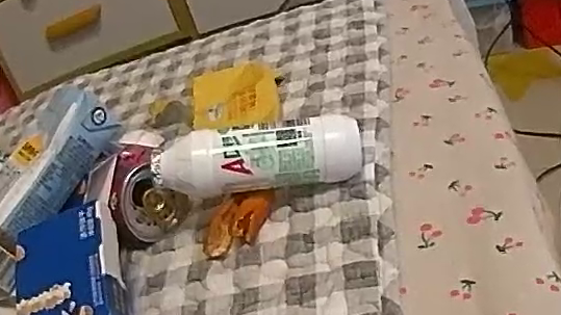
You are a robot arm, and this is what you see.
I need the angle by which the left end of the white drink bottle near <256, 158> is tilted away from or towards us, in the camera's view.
Away by 3°.
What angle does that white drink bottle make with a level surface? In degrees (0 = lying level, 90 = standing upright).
16°.
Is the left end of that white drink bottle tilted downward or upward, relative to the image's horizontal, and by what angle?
Down by 7°.
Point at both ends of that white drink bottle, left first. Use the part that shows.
<150, 172> and <362, 147>
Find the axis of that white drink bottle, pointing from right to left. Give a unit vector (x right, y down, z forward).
x=-1.00, y=0.09, z=0.01
